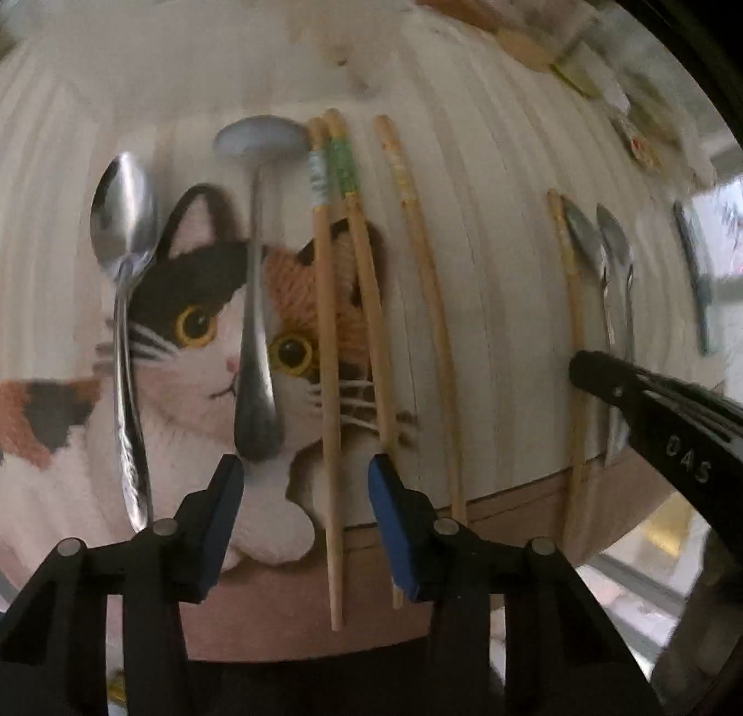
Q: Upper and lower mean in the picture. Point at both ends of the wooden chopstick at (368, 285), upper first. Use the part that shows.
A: (331, 108) and (390, 466)
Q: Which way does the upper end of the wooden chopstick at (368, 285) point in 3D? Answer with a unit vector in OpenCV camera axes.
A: (-0.13, -0.99, -0.02)
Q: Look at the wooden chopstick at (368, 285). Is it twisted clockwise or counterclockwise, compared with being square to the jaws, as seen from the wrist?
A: CCW
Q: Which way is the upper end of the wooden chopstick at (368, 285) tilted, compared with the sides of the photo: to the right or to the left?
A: left
